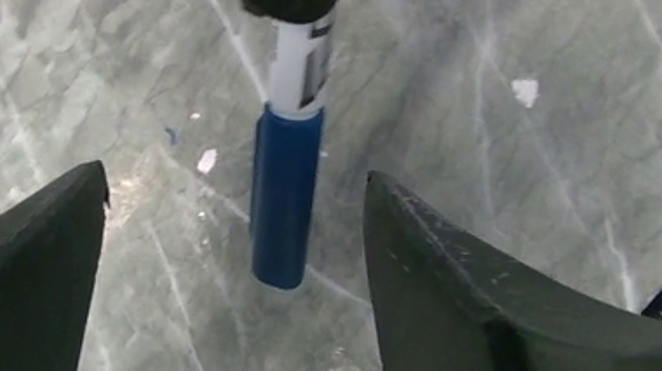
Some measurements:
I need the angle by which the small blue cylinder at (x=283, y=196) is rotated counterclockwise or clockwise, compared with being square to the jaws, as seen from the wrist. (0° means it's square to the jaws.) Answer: 2 degrees CW
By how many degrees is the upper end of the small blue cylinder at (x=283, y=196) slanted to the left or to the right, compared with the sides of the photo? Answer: 5 degrees right
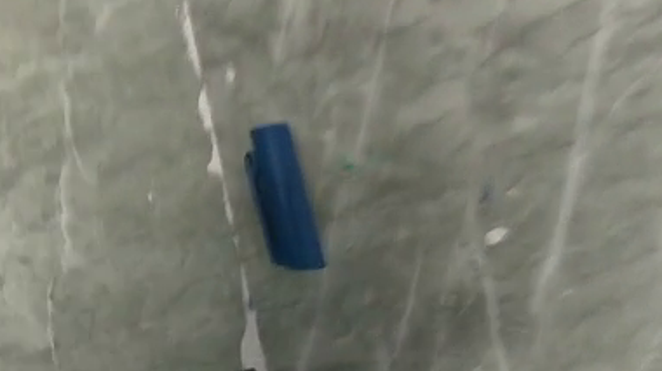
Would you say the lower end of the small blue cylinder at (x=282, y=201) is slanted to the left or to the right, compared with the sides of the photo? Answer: right
